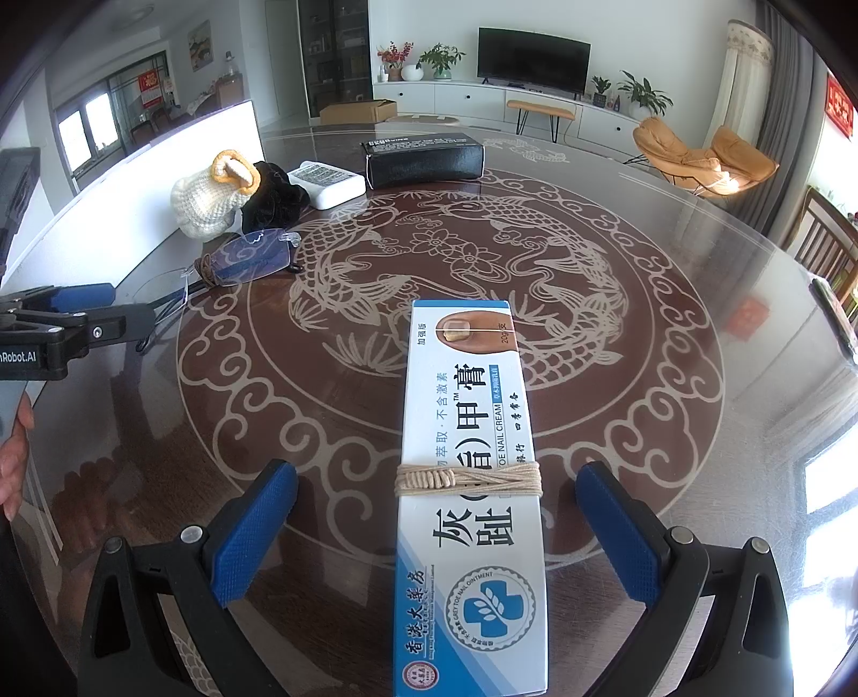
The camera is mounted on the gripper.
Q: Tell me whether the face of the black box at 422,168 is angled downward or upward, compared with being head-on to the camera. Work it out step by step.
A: Normal (right, down, forward): [0.27, 0.72, -0.64]
Result: downward
